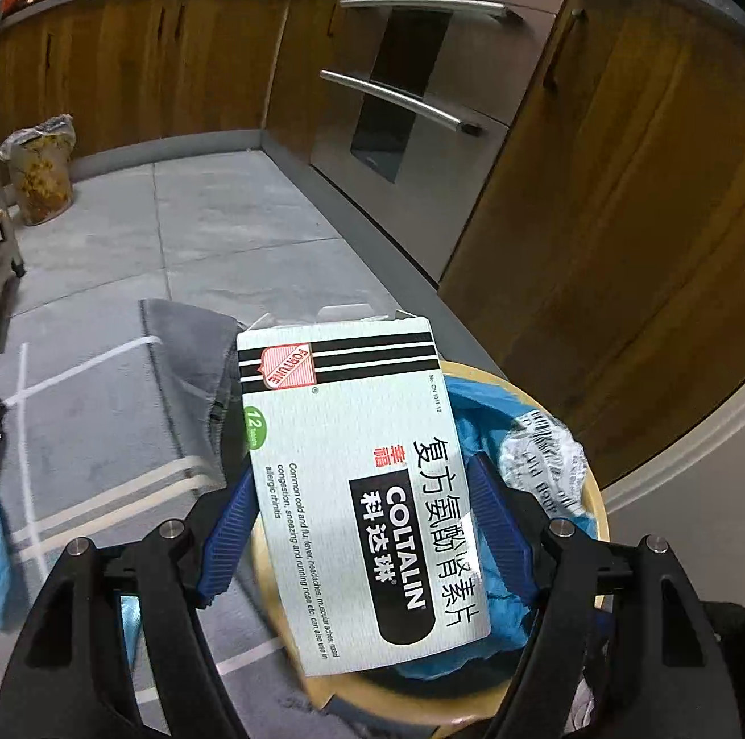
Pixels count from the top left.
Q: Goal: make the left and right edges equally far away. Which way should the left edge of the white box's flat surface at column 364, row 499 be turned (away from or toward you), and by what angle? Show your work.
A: Normal (right, down, forward): [0.21, -0.29, -0.93]
Result: turn it away from me by 11 deg
